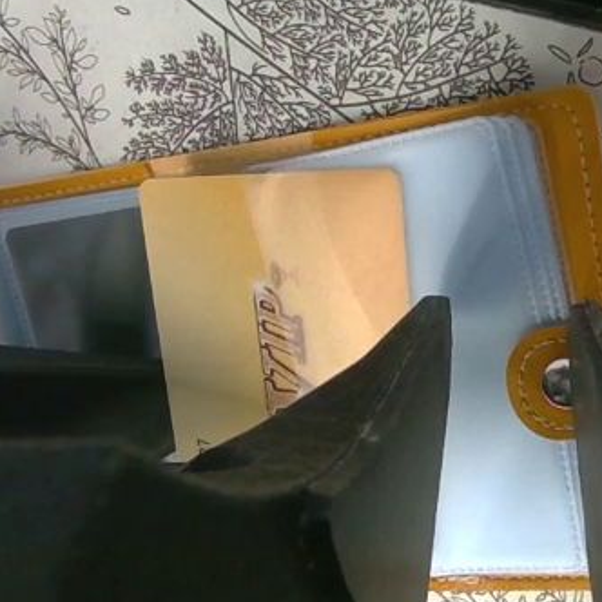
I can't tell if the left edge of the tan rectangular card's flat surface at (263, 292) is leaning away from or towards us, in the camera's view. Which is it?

away from us

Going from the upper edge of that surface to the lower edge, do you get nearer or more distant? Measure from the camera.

more distant

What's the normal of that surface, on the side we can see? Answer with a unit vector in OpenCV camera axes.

[-0.38, 0.29, -0.88]

